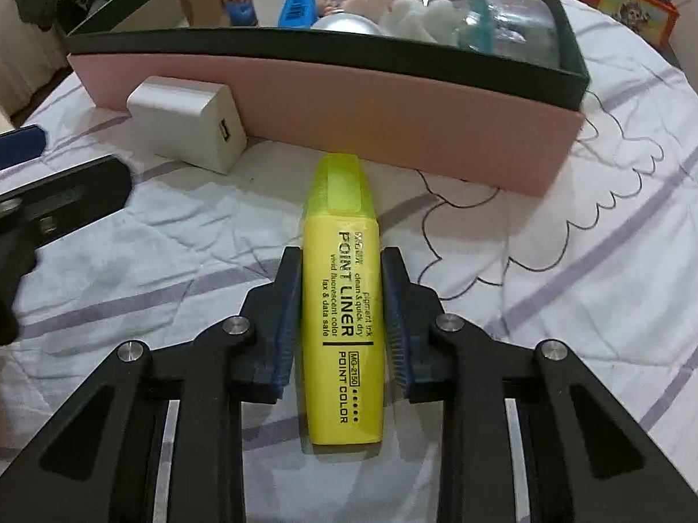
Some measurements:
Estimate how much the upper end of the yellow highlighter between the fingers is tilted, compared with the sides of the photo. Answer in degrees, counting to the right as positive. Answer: 0
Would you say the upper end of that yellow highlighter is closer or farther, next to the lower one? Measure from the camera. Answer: Farther.
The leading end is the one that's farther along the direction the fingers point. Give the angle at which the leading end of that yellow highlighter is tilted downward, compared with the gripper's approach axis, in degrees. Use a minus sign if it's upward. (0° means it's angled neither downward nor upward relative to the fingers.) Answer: -41
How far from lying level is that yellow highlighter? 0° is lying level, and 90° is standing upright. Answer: 6°.
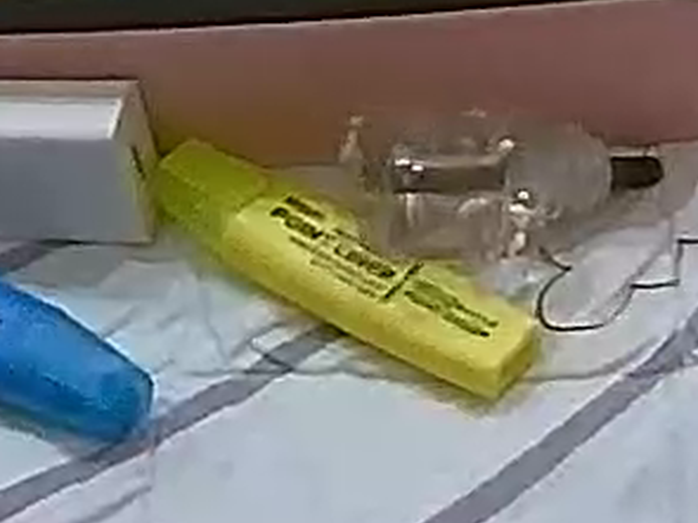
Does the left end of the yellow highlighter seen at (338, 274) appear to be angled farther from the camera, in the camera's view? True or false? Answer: True.
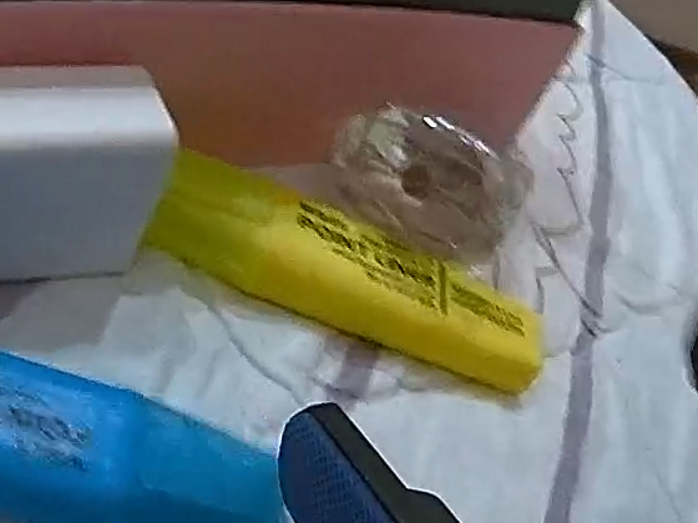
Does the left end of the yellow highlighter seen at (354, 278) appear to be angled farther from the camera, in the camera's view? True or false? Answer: False.
